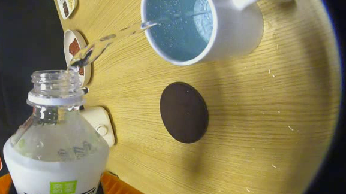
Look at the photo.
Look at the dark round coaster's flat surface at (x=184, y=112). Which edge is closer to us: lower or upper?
upper
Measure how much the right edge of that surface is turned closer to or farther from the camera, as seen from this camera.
41° closer
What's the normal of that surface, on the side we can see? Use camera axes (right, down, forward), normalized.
x=-0.68, y=0.18, z=-0.71
